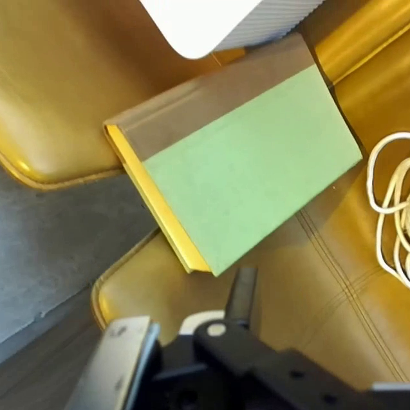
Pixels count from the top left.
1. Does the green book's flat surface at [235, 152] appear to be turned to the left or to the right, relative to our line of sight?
right
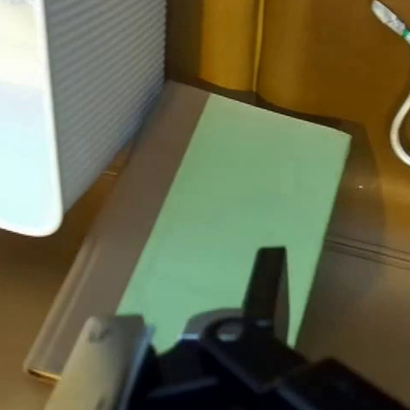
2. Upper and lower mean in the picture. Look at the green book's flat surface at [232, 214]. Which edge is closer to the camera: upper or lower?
lower
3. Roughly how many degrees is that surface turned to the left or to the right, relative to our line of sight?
3 degrees right
